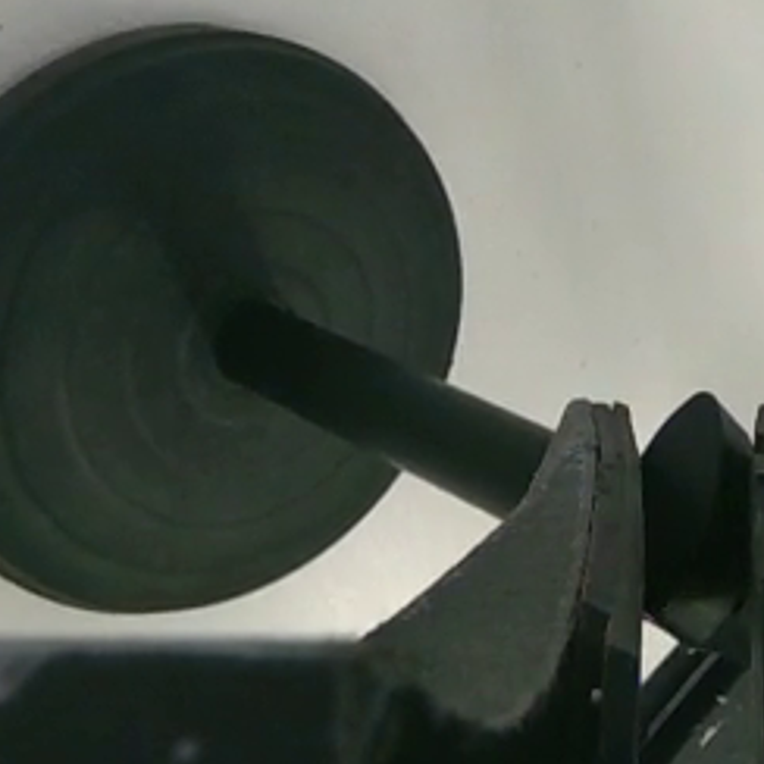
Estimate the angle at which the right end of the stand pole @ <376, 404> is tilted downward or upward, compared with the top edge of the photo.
25 degrees downward
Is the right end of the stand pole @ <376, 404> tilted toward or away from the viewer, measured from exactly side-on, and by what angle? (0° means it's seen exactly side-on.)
54 degrees toward the viewer
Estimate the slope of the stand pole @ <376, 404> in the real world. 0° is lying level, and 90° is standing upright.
86 degrees
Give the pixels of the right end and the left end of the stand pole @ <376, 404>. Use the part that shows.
<533, 477> and <211, 328>
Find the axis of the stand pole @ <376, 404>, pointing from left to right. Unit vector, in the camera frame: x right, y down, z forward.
(0.55, 0.25, -0.80)
